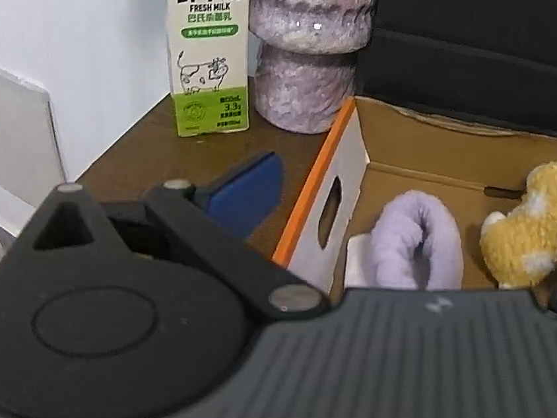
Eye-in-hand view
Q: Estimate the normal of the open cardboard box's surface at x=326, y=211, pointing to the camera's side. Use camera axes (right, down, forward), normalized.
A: x=0.91, y=0.02, z=-0.41
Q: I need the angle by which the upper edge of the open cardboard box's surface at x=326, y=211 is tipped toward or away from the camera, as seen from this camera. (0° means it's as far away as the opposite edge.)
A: 1° toward
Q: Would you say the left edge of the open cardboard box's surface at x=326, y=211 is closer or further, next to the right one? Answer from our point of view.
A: Closer
